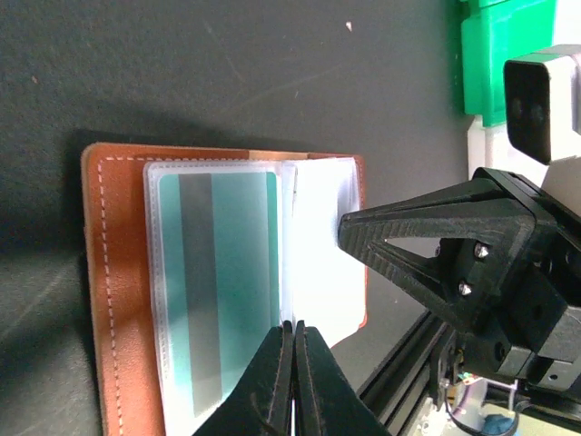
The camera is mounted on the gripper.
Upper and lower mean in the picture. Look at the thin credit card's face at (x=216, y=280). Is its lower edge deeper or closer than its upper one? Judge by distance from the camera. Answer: deeper
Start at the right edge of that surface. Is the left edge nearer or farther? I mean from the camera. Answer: nearer
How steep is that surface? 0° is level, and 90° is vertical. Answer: 1 degree
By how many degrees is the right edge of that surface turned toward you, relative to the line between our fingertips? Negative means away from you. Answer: -54
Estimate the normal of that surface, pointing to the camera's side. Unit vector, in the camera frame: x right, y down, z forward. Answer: (0.80, 0.08, -0.60)
